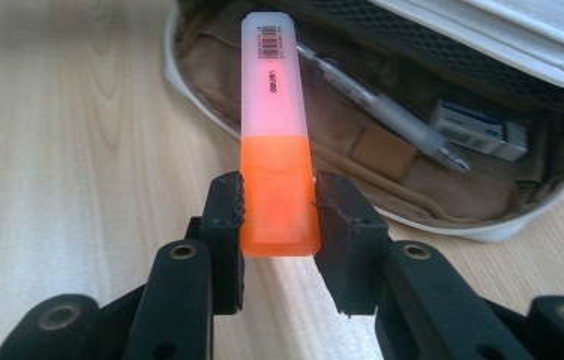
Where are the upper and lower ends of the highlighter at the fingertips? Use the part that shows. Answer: [263, 11] and [284, 256]
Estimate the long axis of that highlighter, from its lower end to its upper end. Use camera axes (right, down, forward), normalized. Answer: x=-0.08, y=-0.85, z=0.51
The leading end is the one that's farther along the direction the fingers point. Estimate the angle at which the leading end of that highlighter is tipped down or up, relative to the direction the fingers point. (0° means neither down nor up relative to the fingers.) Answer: 41° up
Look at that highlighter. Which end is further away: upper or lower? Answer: The upper end
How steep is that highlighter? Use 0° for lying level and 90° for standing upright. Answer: 4°
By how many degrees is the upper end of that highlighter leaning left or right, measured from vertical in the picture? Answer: 5° left
